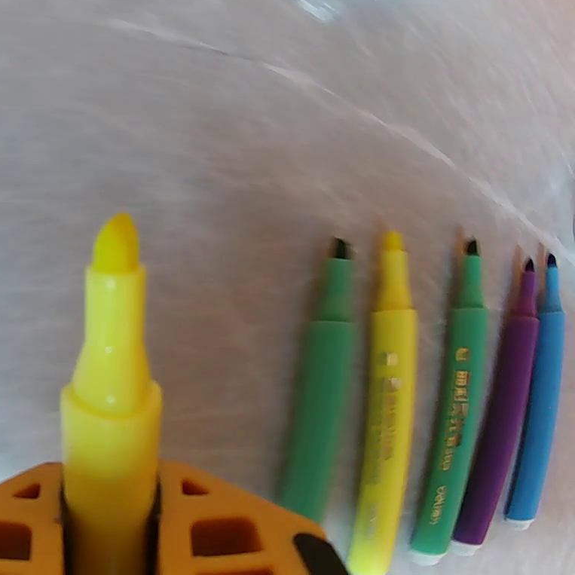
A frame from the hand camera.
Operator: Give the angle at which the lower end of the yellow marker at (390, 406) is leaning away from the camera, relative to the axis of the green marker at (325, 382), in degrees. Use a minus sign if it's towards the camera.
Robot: 5
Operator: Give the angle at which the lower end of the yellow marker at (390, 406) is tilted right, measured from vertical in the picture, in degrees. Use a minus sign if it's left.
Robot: -4
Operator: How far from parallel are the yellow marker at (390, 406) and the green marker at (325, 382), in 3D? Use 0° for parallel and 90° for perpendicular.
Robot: 7°
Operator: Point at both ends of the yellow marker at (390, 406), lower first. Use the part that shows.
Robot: (364, 574) and (390, 232)
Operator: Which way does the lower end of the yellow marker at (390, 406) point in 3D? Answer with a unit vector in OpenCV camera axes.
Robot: (0.01, 0.99, -0.15)
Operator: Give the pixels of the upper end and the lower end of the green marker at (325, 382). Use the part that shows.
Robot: (340, 239) and (297, 520)
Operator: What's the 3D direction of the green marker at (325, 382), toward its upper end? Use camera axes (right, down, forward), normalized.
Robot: (0.10, -0.97, 0.22)
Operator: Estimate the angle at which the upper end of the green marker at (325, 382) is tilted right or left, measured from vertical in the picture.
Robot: Right by 9°
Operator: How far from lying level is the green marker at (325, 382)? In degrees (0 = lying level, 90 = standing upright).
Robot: 4°
